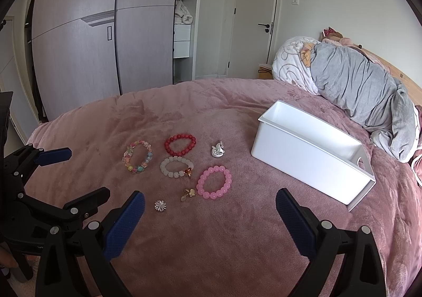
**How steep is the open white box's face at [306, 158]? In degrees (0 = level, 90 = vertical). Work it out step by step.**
Normal (right, down, forward): (-0.57, 0.53, -0.62)
Up: (0.09, -0.75, -0.65)
Result: 87 degrees

